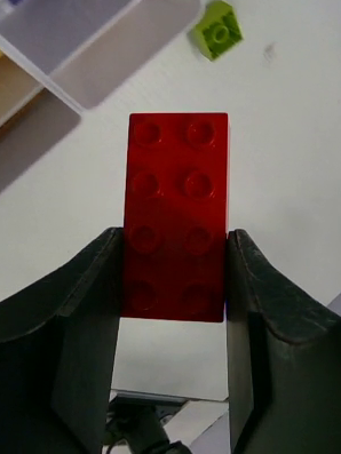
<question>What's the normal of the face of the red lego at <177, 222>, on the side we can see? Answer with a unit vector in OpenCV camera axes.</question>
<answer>[-0.06, 0.00, -1.00]</answer>
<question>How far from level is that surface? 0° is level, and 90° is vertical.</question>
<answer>54°</answer>
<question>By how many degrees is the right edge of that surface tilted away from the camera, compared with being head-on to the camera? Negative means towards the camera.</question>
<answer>-2</answer>
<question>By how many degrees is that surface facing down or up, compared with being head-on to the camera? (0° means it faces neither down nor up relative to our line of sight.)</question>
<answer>0°</answer>
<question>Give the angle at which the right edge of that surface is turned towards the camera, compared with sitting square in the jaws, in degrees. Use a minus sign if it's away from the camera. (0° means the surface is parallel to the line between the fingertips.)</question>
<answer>1</answer>
